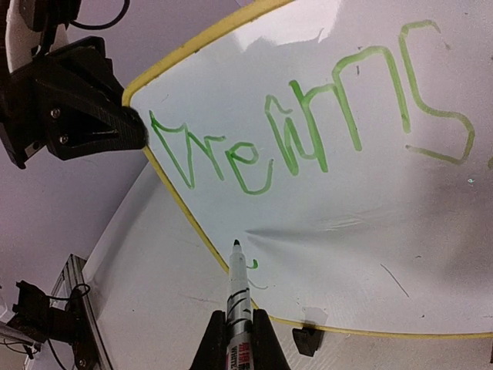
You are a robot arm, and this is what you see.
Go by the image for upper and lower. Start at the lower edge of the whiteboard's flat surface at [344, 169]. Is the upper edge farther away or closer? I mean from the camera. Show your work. Normal (right, down, forward): (-0.42, 0.59, -0.69)
Result: Closer
